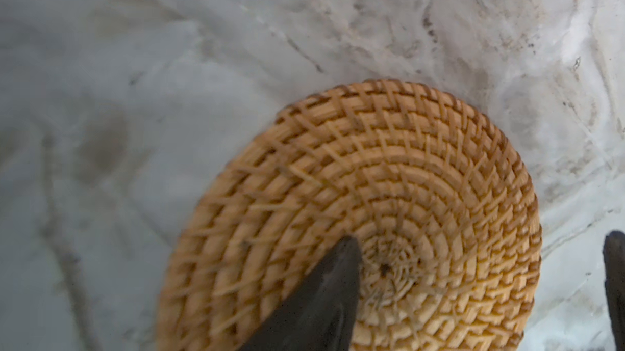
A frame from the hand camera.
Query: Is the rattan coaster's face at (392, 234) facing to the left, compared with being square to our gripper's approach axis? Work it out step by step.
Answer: Normal (right, down, forward): x=0.01, y=0.21, z=-0.98
Fingers: x=0.35, y=-0.68, z=0.65
Result: no
